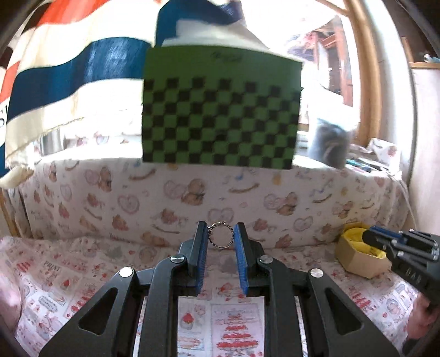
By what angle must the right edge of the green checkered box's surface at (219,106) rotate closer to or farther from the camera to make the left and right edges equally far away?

turn it closer to the camera by 3°

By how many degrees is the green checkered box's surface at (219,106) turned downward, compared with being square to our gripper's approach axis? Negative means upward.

8

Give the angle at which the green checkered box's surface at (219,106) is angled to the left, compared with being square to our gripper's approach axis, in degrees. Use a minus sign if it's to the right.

-3

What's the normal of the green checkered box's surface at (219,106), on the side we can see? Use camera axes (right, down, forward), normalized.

[0.06, 0.37, -0.93]

